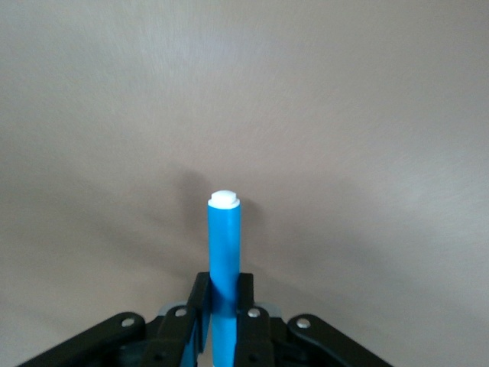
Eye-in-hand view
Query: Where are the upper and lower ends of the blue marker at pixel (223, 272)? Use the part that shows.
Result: (223, 190) and (223, 366)
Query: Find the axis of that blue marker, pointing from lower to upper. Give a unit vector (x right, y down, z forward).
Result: x=0.02, y=-0.96, z=-0.27
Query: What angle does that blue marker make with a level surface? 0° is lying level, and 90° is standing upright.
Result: 6 degrees
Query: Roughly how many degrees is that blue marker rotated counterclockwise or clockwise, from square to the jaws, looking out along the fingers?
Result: clockwise by 2 degrees
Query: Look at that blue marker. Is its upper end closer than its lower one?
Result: yes
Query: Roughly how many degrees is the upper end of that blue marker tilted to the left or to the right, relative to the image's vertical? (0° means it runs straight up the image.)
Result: 0 degrees
